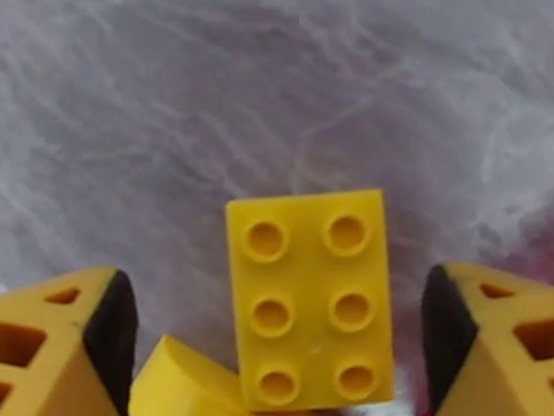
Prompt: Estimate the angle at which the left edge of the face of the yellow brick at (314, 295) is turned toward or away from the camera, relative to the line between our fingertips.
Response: away from the camera by 3°

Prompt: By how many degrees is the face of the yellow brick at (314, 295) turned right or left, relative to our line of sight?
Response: 0°

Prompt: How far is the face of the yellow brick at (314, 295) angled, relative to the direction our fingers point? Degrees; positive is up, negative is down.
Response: 45

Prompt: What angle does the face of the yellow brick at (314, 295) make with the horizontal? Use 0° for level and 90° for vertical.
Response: 2°

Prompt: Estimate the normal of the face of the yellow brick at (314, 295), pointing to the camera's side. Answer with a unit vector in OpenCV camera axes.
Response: (-0.05, 0.05, -1.00)

